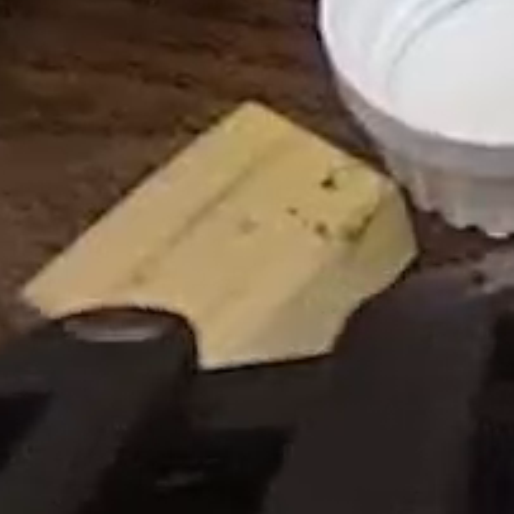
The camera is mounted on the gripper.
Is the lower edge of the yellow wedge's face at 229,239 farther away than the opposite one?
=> No
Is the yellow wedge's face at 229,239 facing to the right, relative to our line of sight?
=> No
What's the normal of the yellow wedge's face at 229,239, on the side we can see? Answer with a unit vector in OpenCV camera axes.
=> [-0.24, -0.65, -0.72]
